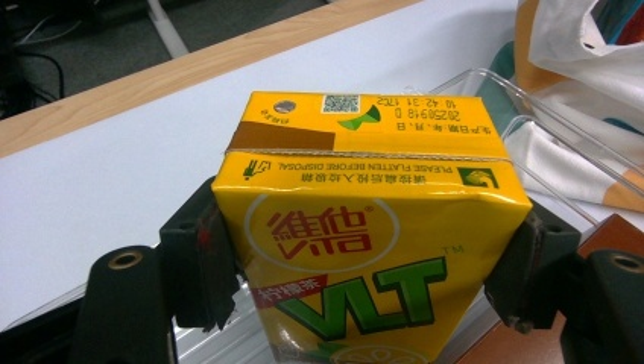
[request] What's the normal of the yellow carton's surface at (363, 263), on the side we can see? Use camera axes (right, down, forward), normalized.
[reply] (-0.07, 0.60, -0.79)
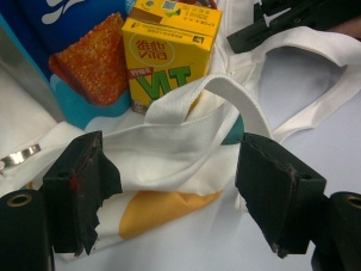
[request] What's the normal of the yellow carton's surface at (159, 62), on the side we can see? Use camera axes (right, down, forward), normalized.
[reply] (-0.25, 0.84, -0.47)
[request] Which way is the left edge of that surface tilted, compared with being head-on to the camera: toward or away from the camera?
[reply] Away.
